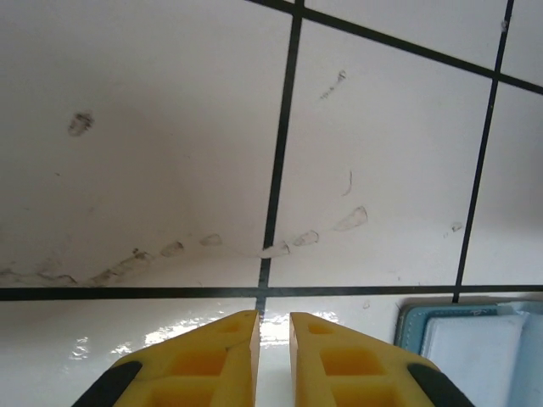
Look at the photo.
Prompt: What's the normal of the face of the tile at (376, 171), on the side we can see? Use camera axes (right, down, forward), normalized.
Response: x=0.35, y=0.13, z=-0.93

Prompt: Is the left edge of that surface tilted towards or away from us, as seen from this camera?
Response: Towards

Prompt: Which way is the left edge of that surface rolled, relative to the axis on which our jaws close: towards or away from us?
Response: Towards

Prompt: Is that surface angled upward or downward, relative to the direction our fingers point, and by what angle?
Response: 18 degrees up

